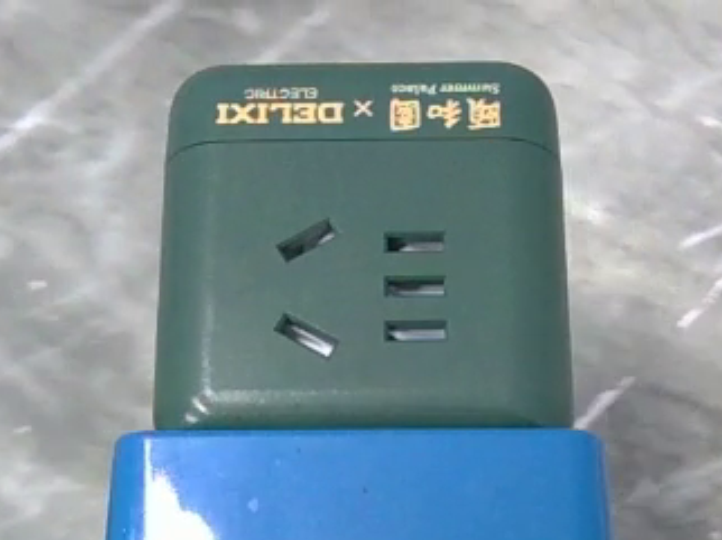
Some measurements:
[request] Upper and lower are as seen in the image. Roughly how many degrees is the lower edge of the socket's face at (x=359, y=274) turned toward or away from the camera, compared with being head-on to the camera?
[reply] Toward by 29°.
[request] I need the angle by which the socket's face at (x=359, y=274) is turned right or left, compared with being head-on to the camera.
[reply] Left by 3°.
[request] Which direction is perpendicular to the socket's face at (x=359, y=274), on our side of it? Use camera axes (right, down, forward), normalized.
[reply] [-0.05, -0.49, -0.87]
